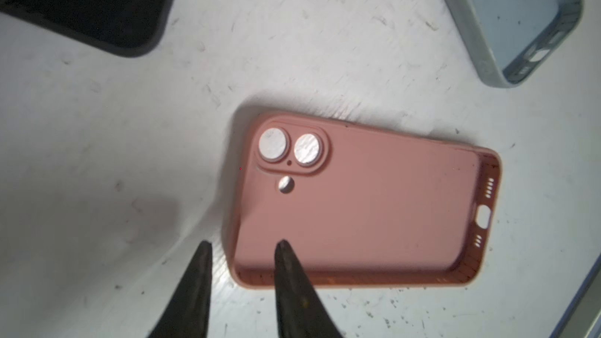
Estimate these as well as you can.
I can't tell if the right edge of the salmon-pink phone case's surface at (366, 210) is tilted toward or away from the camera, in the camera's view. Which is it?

Away from the camera.

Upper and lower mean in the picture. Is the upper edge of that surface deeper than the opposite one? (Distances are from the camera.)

Nope.

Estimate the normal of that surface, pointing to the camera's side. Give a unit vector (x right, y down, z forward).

(0.43, 0.30, -0.85)

